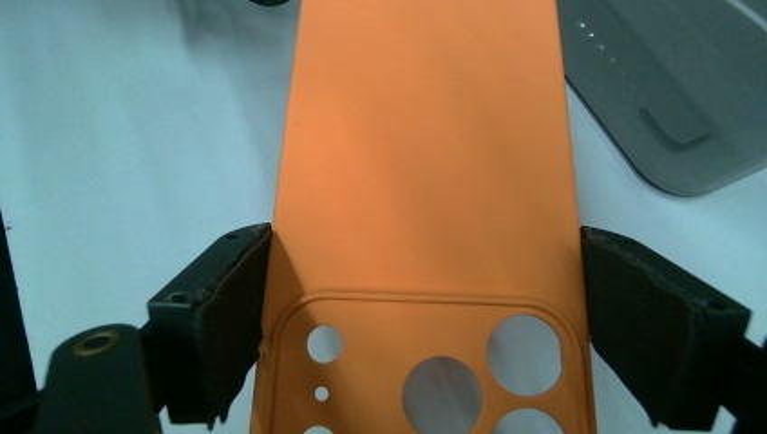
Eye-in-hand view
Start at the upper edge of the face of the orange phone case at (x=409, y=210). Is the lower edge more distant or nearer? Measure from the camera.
nearer
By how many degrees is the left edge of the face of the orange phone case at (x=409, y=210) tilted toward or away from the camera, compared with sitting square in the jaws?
away by 1°
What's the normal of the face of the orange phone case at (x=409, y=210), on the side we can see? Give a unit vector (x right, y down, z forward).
(-0.01, -0.27, -0.96)
